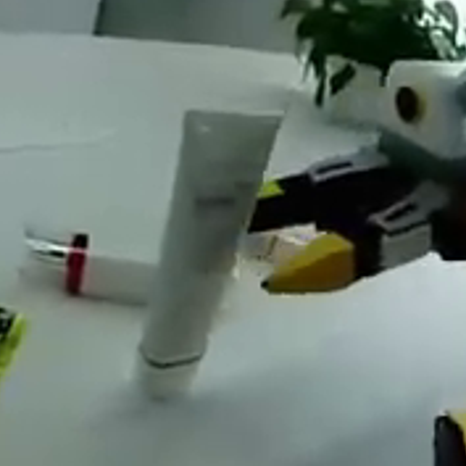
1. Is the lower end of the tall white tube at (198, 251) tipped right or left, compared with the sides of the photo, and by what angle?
Left by 15 degrees.
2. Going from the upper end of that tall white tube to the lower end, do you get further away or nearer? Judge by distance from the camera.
Further away.
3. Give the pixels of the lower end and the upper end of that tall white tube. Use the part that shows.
(158, 397) and (236, 103)
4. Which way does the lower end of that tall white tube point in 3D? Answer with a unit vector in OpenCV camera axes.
(-0.25, 0.87, 0.44)
